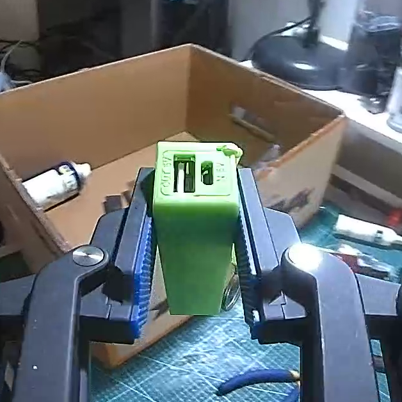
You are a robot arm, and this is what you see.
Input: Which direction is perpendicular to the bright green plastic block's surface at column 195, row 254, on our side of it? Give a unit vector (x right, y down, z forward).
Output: x=0.03, y=0.78, z=-0.62
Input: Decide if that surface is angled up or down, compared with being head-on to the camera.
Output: Down
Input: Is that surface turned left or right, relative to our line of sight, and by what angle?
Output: 2° right
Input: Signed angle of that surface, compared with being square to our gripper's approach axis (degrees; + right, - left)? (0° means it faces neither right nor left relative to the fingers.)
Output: 1
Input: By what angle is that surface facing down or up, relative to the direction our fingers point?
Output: 20° down
